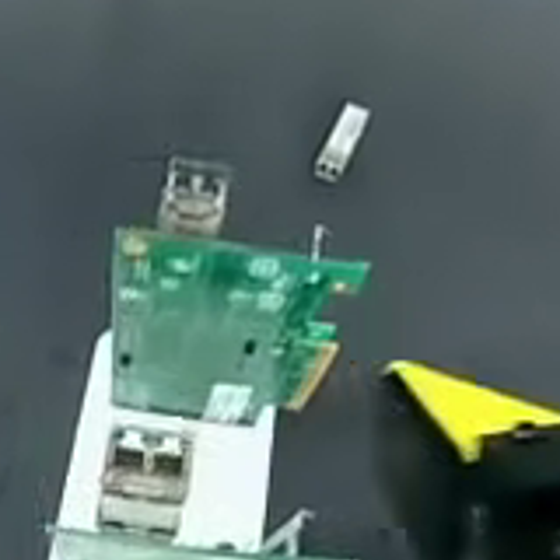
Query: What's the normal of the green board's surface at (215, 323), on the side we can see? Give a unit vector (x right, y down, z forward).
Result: (-0.04, 0.84, -0.54)
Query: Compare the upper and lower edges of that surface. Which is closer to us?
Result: the upper edge
